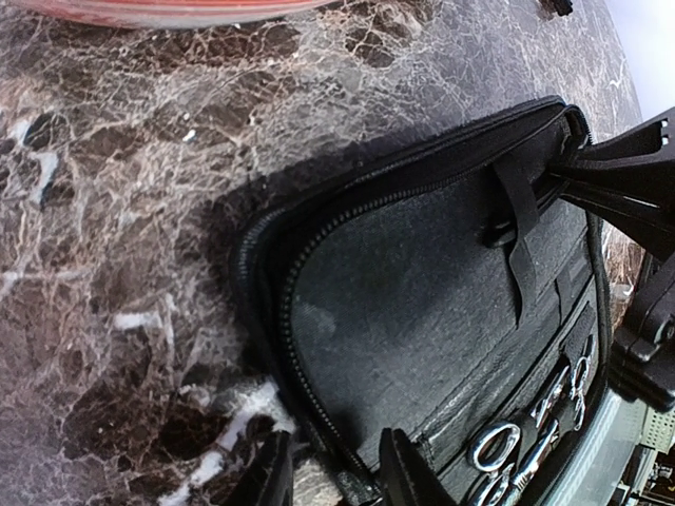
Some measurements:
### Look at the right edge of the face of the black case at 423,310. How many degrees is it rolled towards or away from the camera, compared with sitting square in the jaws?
Away by 32 degrees

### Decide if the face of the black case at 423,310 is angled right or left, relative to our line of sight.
Right

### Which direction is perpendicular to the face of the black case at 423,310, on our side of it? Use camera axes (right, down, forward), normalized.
(0.54, 0.02, -0.84)

